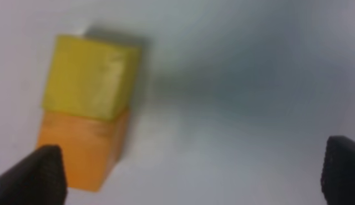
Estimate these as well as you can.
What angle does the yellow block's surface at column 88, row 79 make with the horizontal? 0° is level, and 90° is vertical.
6 degrees.

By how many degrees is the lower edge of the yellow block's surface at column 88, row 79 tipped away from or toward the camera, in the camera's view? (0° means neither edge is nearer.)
0 degrees.

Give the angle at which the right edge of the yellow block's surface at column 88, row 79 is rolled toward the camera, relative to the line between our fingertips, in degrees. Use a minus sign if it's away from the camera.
2

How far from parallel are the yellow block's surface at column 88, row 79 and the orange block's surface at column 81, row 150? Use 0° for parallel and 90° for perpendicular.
3 degrees.

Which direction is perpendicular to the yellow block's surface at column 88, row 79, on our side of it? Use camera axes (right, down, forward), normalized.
[-0.01, 0.08, -1.00]

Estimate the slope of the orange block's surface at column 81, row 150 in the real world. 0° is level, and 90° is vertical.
4 degrees.

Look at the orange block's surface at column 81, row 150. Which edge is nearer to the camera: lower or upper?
Upper.

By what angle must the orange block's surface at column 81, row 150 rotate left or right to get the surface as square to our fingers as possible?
Turn it right by 3 degrees.

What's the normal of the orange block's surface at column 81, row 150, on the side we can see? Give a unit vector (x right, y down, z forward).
[-0.01, 0.13, -0.99]

